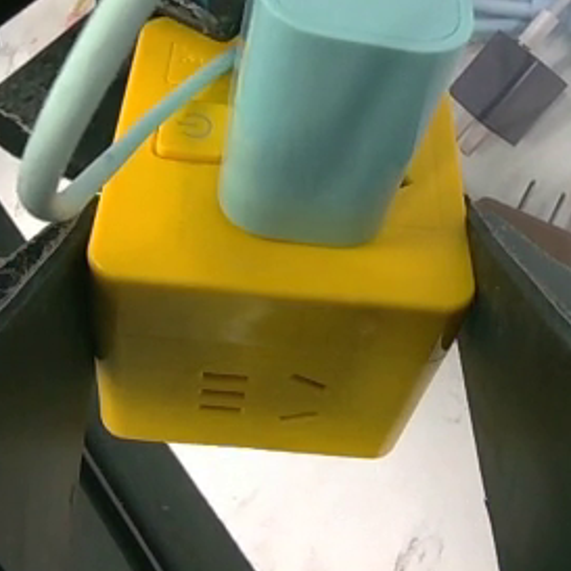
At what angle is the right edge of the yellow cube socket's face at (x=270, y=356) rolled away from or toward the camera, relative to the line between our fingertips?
toward by 1 deg
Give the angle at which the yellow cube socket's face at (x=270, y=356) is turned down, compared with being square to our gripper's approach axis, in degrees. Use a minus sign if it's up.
-6
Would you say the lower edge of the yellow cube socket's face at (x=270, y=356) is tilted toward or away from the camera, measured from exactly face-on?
away
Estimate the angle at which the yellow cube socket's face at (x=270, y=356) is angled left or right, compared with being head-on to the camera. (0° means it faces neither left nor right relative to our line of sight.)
left by 3 deg
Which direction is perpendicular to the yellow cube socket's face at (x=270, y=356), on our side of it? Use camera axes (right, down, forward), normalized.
x=-0.02, y=0.82, z=-0.57
